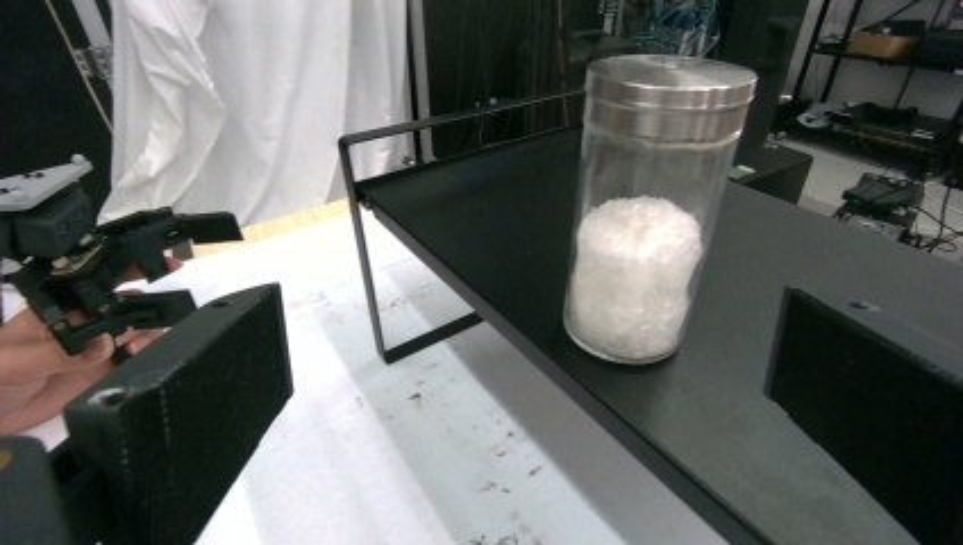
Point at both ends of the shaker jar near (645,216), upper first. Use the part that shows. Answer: (673,56) and (620,362)
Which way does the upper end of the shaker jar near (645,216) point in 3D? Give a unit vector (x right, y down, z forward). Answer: [-0.02, -0.84, -0.54]
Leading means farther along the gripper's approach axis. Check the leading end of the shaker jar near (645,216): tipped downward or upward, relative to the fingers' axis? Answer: down
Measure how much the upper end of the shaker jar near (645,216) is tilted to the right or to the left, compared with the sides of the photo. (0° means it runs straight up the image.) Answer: 10° right
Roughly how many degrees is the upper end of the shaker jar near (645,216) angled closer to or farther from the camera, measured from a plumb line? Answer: 1° farther
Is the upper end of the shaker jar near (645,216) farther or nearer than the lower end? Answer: nearer
